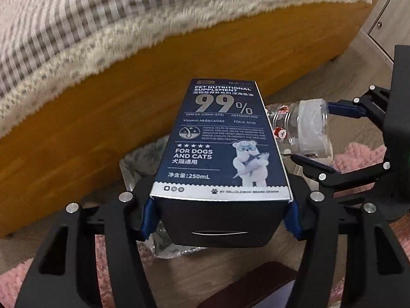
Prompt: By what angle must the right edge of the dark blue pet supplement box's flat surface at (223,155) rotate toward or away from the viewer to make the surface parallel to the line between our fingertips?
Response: 0°

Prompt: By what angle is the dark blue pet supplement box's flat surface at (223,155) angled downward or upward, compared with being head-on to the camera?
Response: up by 43°

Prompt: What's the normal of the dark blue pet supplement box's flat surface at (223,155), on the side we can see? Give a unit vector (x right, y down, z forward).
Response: [-0.04, -0.69, -0.72]

